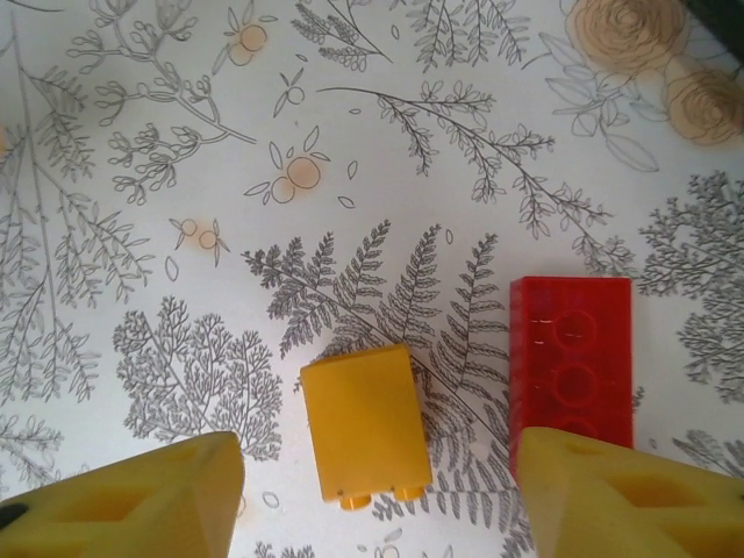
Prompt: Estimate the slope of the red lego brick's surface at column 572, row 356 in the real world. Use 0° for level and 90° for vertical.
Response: 1°

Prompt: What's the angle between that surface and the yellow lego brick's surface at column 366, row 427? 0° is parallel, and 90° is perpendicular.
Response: 1°

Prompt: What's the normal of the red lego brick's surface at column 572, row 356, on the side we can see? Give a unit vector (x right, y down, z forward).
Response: [-0.10, -0.09, -0.99]

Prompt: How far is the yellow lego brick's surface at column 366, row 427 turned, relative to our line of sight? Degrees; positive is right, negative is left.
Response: -6

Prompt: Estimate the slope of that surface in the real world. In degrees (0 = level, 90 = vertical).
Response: 0°

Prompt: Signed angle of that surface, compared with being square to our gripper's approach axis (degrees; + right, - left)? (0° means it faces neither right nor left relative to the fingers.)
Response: -5

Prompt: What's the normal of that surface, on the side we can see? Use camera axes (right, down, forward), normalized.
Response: [-0.09, -0.08, -0.99]

